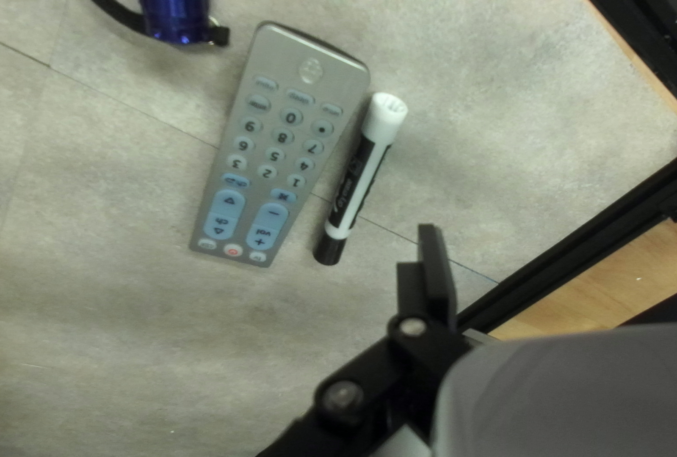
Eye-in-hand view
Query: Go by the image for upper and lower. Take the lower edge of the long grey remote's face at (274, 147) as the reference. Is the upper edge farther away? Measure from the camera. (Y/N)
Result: N
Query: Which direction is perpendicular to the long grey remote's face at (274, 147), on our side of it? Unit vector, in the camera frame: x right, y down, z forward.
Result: (-0.05, 0.75, -0.66)
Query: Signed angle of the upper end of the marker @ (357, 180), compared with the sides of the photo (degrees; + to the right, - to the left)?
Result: 23
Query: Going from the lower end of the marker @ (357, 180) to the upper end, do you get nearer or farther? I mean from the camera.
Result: nearer
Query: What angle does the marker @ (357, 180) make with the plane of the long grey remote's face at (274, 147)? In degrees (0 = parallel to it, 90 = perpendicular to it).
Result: 2 degrees
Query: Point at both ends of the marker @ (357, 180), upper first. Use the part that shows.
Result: (394, 95) and (322, 263)
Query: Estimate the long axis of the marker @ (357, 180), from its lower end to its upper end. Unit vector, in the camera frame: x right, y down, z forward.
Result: (0.28, -0.65, -0.71)
